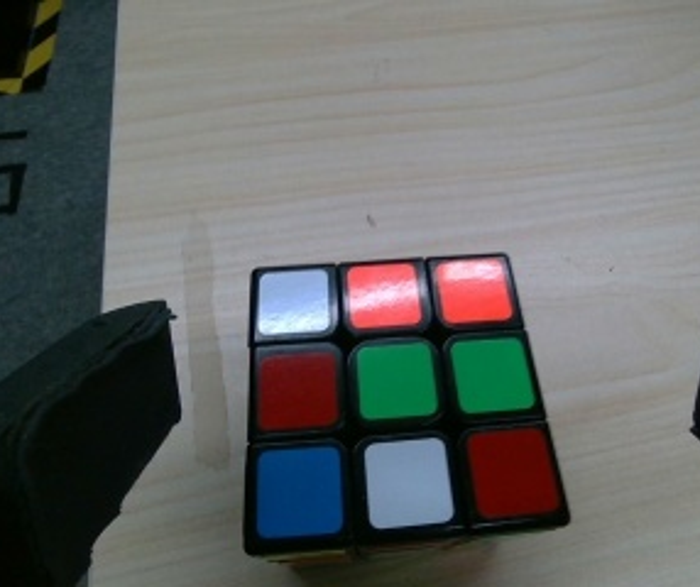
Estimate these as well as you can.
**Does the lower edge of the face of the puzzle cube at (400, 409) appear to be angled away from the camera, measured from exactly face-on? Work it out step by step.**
Normal (right, down, forward): x=-0.05, y=-0.47, z=-0.88
Result: no

